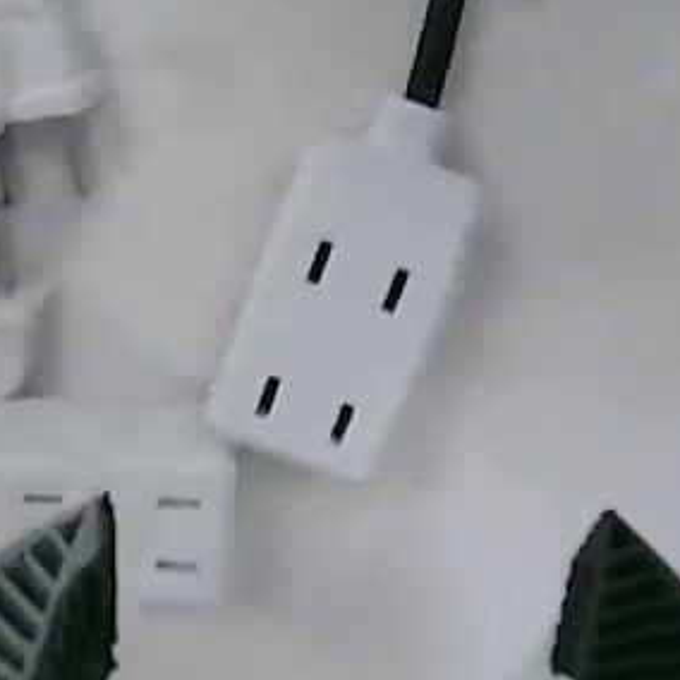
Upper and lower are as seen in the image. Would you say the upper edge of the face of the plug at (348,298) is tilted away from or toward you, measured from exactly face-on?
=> Toward.
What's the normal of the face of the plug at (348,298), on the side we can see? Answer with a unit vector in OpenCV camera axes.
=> (-0.11, 0.22, -0.97)
